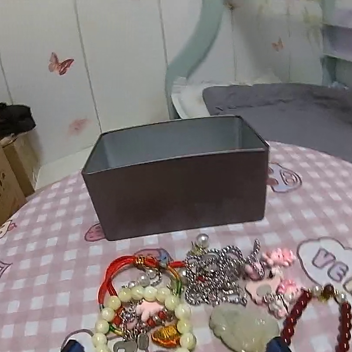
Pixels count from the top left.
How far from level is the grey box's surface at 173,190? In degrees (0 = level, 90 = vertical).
90°.
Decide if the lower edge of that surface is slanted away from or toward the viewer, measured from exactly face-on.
Away.
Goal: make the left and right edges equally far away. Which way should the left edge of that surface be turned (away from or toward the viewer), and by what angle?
Turn it 4° away from the viewer.
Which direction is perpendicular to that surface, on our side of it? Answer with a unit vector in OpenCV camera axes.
[0.07, 0.47, -0.88]
